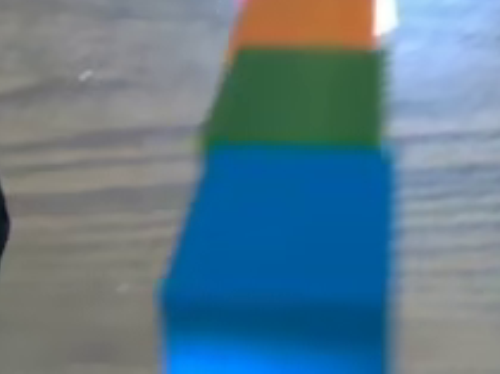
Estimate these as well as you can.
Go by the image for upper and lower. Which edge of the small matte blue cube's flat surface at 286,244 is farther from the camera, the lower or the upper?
the upper edge
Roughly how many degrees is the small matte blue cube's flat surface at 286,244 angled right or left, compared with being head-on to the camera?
9 deg left
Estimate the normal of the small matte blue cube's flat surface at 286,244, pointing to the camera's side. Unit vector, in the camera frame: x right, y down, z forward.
[-0.15, -0.65, -0.75]
